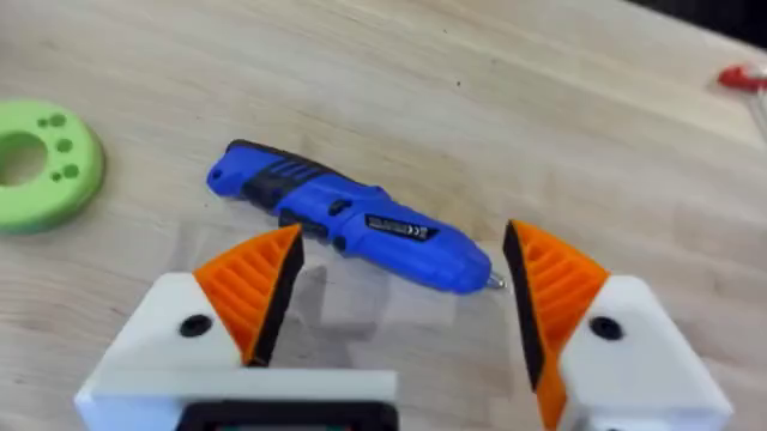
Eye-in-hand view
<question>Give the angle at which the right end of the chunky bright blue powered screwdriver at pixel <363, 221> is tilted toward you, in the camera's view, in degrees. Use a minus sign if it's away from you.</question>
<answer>6</answer>
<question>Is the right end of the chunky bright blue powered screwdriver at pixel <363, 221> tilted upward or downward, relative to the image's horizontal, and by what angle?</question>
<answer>25° downward</answer>
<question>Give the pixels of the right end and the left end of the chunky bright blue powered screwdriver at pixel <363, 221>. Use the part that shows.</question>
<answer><503, 286> and <218, 154></answer>
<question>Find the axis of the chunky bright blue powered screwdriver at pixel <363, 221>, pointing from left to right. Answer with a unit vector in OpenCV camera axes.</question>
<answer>[0.91, 0.42, -0.05]</answer>
